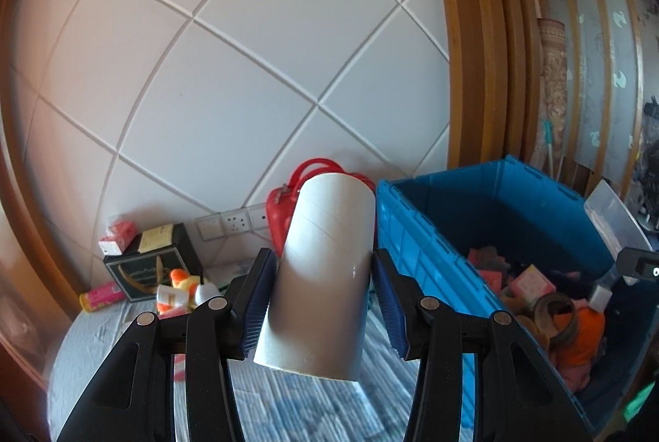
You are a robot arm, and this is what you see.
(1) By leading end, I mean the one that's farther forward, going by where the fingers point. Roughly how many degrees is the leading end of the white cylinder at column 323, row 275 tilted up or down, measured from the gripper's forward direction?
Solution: up by 33°
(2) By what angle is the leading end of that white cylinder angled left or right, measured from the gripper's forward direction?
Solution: right by 11°
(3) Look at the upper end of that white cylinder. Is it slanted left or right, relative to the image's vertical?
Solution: right
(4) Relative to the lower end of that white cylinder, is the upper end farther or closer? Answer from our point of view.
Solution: farther
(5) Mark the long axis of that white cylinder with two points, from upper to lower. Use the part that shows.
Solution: column 341, row 174 and column 304, row 374
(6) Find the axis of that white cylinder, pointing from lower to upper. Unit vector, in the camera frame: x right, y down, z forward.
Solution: [0.16, -0.82, 0.56]
